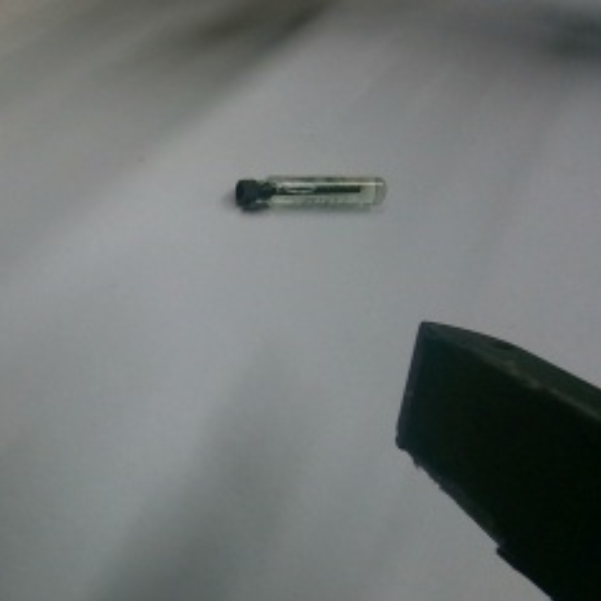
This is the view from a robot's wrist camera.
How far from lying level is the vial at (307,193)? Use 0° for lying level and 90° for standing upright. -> 1°
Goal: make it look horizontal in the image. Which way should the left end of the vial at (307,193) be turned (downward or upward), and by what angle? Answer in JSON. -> {"turn": "none", "degrees": 0}
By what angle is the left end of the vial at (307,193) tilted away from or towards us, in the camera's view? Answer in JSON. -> {"direction": "towards", "degrees": 30}
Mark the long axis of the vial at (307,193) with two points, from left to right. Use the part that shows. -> (236,193) and (384,192)
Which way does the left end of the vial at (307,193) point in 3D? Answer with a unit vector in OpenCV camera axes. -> x=-0.88, y=0.03, z=-0.48
